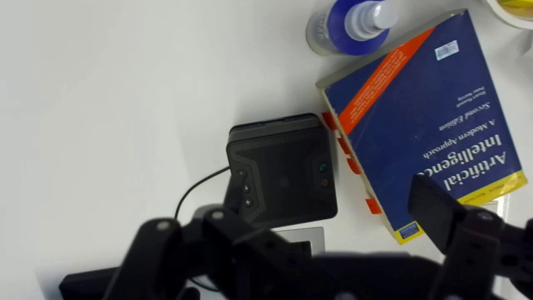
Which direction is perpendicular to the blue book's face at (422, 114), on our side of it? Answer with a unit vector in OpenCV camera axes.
[0.03, 0.28, -0.96]

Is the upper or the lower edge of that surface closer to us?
upper

